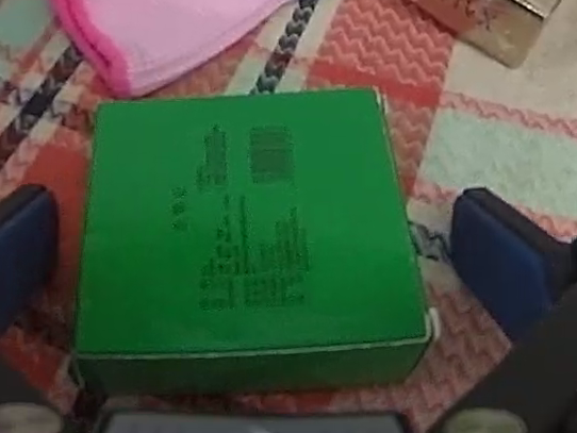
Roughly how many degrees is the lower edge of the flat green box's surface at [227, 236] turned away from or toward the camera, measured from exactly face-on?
30° toward.

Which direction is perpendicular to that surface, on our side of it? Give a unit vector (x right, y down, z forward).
[0.02, -0.52, -0.85]

